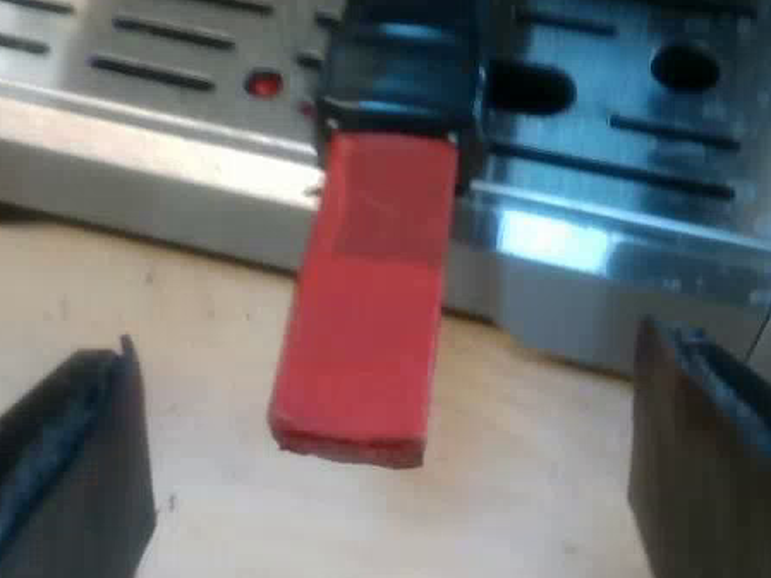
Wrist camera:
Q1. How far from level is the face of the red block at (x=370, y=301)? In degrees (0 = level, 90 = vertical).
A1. 4°

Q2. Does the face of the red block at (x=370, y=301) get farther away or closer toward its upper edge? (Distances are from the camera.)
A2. farther away

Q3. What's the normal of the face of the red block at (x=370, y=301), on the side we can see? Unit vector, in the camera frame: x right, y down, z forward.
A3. x=-0.05, y=-0.51, z=-0.86

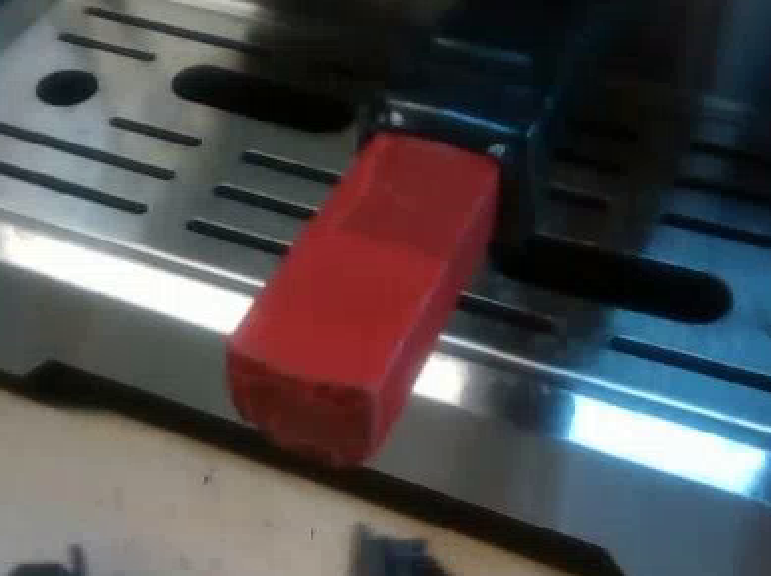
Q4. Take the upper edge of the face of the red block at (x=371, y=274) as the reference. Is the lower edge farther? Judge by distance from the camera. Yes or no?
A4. no

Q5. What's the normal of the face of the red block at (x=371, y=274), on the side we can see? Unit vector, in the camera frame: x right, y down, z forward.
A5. x=0.06, y=-0.74, z=-0.67

